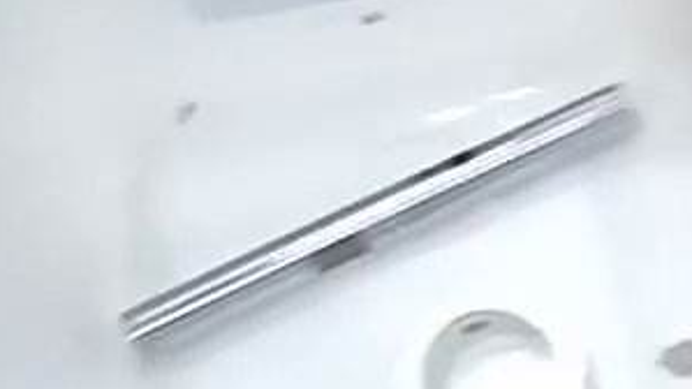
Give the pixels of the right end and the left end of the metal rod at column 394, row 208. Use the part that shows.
column 634, row 103 and column 123, row 331

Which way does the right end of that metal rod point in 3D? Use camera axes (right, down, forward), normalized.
x=0.88, y=-0.45, z=-0.15

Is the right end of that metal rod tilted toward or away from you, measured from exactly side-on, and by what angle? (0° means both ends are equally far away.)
7 degrees toward

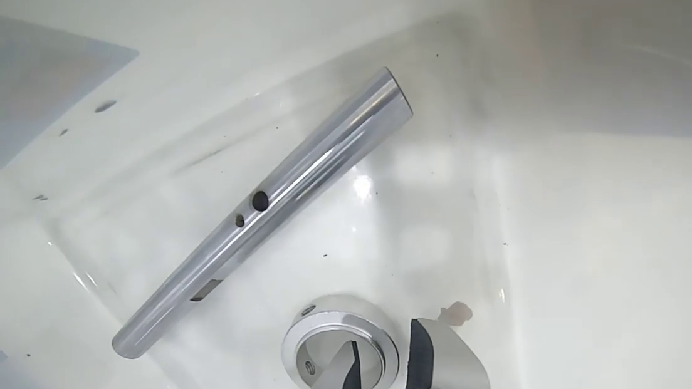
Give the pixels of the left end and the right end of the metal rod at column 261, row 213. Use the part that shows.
column 118, row 354 and column 399, row 87

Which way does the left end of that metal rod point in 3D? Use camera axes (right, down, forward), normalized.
x=-0.76, y=0.62, z=0.22

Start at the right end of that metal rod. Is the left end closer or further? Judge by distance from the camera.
further

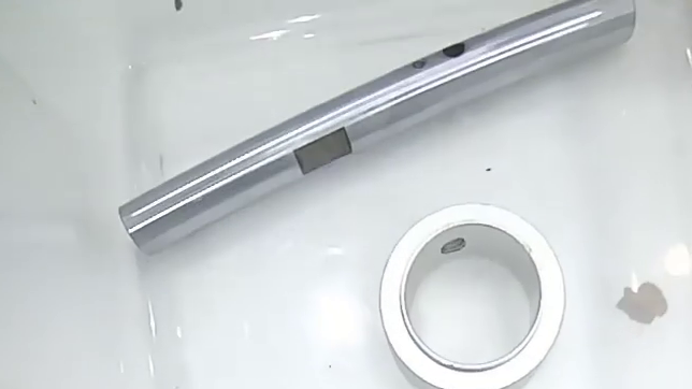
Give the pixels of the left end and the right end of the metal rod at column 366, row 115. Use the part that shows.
column 128, row 232 and column 634, row 5

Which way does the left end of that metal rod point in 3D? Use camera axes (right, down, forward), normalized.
x=-0.91, y=0.41, z=-0.04

